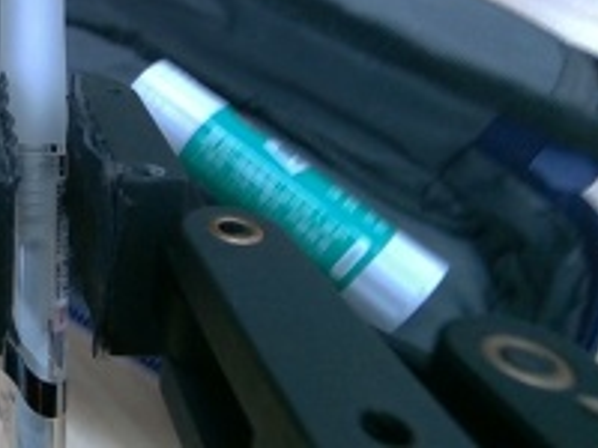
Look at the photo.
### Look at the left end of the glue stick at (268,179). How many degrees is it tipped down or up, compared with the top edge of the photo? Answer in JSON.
{"direction": "up", "degrees": 38}

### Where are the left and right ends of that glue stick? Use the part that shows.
(138,79) and (425,300)

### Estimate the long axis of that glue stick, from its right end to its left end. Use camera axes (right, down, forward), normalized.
x=-0.76, y=-0.64, z=0.06

